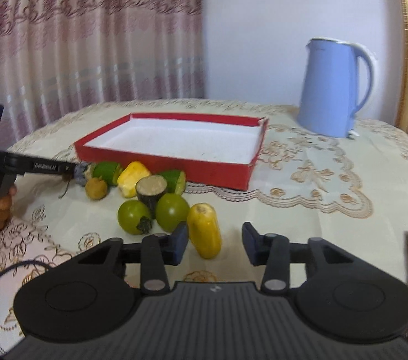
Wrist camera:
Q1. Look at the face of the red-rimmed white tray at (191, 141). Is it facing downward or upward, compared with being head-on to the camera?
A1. Upward.

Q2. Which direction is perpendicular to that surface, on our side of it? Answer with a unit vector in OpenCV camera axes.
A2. [-0.05, -0.82, -0.58]

